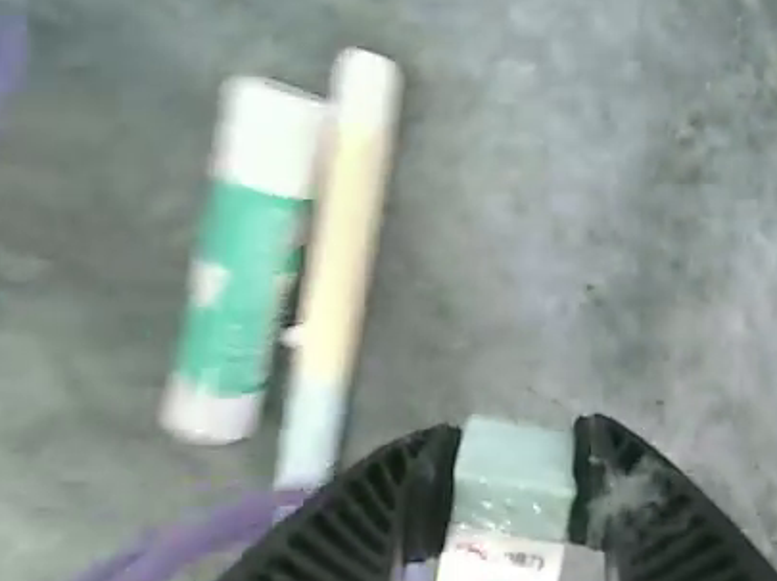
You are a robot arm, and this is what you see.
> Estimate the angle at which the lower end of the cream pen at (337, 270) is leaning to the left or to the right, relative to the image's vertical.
Left by 10°
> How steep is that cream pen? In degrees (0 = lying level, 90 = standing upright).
0°
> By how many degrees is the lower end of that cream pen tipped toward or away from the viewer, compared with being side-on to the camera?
Away by 17°
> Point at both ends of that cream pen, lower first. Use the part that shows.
(299, 488) and (375, 52)
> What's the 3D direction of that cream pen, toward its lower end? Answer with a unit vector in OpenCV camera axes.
x=-0.18, y=0.94, z=0.28
